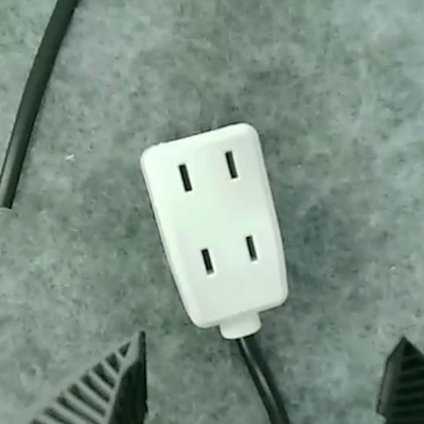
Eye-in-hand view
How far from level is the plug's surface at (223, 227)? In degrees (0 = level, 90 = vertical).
8 degrees

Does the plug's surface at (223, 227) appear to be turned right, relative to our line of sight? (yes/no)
Yes

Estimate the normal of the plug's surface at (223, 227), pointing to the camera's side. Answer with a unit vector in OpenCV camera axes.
x=0.17, y=0.07, z=-0.98

